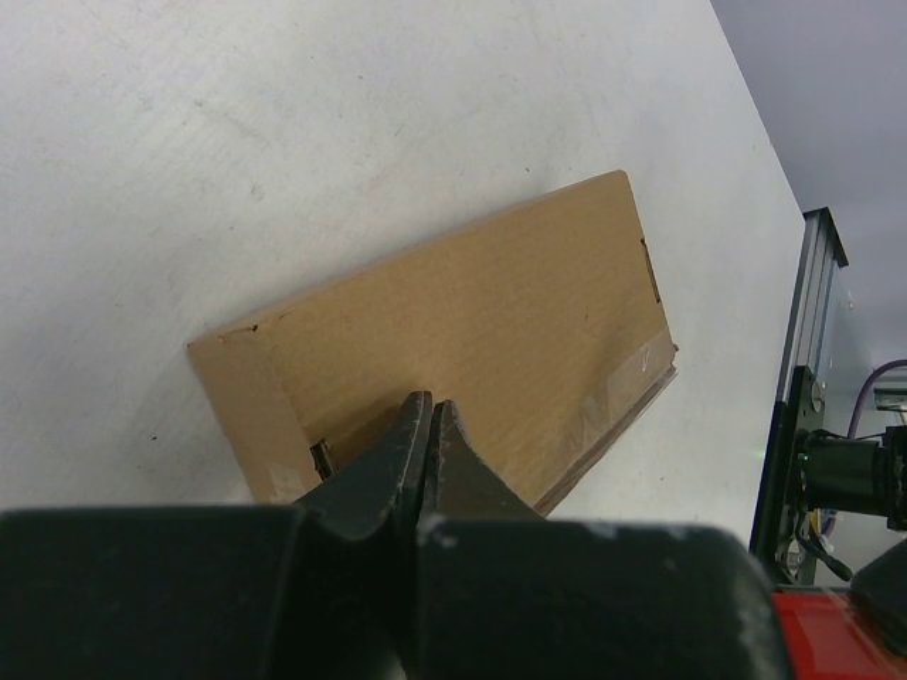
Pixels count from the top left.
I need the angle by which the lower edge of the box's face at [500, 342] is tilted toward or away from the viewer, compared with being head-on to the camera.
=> Toward by 7 deg.
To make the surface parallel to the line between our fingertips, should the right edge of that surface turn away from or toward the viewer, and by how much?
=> Turn it toward the viewer by 44 deg.
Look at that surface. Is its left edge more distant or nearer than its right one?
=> Nearer.
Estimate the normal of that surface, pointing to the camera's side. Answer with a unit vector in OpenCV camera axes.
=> [0.69, -0.08, -0.72]
